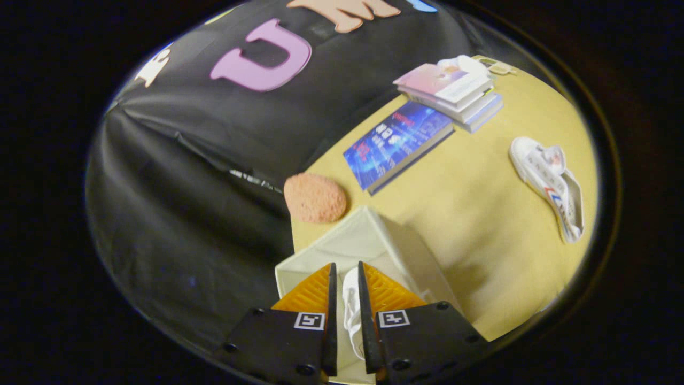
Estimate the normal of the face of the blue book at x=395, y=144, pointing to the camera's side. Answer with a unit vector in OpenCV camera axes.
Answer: [-0.63, -0.39, -0.67]
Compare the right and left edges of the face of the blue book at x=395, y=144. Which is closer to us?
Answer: right
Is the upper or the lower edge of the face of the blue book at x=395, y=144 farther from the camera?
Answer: upper
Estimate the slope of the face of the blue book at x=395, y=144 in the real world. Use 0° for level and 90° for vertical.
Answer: 1°
